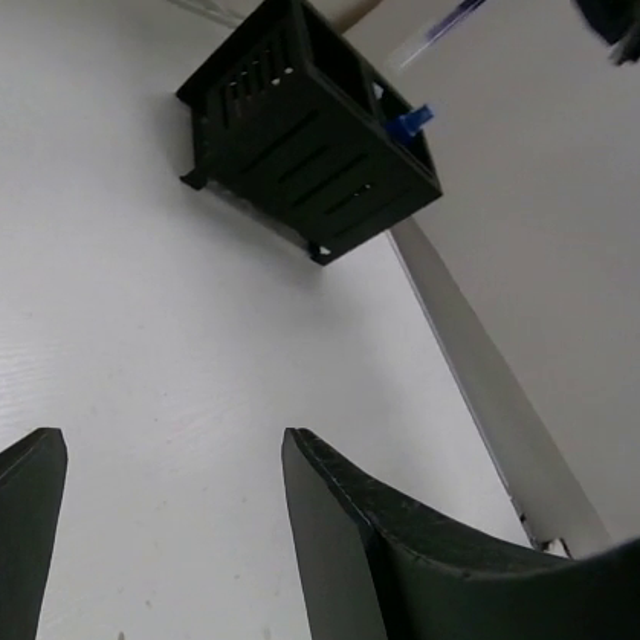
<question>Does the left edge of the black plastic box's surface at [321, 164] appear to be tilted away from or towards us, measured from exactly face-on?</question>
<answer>Towards us</answer>
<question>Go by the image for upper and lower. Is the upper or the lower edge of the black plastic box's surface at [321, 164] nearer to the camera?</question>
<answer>The upper edge</answer>
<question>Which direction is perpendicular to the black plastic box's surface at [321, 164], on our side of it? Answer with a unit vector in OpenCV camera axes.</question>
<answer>[0.14, 0.86, -0.49]</answer>
